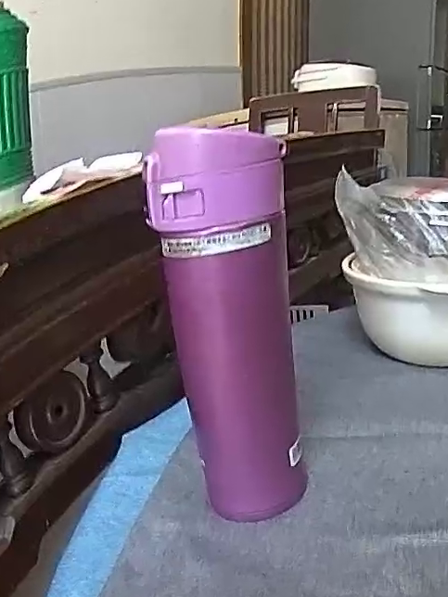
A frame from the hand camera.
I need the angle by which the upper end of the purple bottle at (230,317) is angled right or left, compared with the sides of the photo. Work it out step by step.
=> Ends: upper (212,118); lower (267,518)
Result: 8° left
